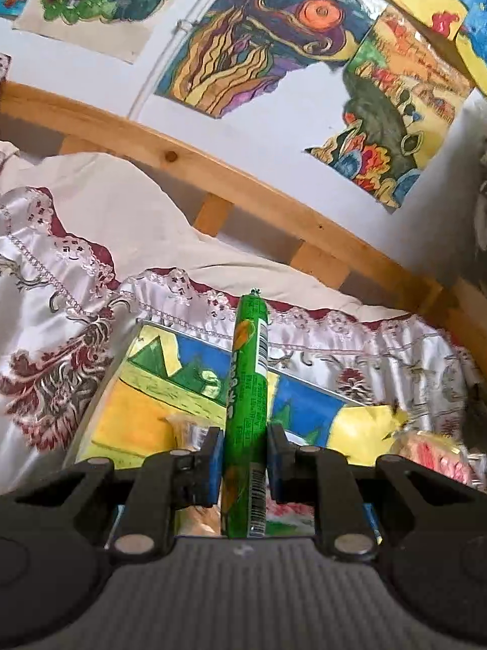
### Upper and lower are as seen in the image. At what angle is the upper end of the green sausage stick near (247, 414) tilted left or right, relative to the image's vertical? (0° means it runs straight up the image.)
3 degrees right

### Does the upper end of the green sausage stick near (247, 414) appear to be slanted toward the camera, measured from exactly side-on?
no

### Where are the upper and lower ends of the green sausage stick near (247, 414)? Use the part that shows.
(254, 290) and (240, 538)

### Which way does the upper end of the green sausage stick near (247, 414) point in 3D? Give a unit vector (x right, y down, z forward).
(0.05, -0.73, 0.68)

